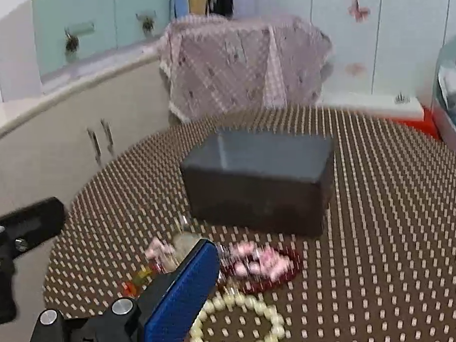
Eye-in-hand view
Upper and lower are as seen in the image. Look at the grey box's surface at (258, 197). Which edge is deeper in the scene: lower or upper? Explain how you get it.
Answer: Normal (right, down, forward): x=-0.42, y=0.48, z=-0.77
Result: lower
